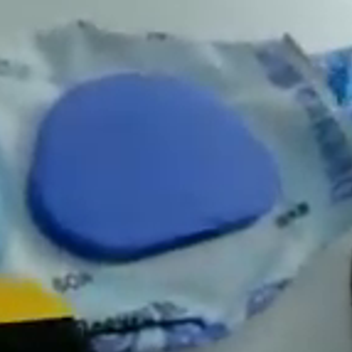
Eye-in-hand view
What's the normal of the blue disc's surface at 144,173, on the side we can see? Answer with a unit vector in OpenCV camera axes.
[0.53, -0.43, -0.73]
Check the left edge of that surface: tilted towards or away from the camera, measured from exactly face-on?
Towards the camera.
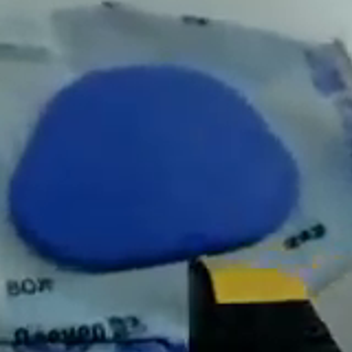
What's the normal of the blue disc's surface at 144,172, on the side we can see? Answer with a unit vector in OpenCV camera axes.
[0.40, -0.34, -0.85]
